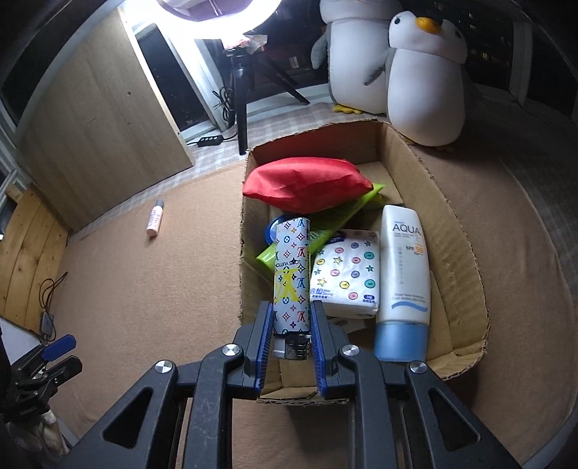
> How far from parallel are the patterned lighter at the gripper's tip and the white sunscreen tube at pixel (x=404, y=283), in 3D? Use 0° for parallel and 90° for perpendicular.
13°
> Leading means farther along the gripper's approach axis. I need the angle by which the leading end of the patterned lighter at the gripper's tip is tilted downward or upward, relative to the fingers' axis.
upward by 53°
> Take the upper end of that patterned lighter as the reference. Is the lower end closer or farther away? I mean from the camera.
closer
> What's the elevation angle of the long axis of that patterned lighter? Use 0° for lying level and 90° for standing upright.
6°
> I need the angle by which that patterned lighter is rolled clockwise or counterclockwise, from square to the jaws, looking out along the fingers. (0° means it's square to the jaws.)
clockwise by 2°
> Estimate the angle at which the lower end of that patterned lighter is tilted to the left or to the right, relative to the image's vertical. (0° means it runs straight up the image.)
to the left by 1°
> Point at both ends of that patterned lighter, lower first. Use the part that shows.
(x=290, y=359) and (x=293, y=217)
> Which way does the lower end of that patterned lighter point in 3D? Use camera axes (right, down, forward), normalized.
x=-0.03, y=0.90, z=-0.44
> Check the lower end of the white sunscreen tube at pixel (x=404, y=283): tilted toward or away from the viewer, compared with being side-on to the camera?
toward the viewer
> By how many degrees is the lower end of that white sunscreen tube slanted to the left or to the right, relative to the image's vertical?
to the left by 1°
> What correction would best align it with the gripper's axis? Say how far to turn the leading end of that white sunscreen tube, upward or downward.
turn it downward by 47°
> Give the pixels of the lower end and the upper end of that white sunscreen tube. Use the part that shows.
(x=398, y=361) and (x=400, y=204)
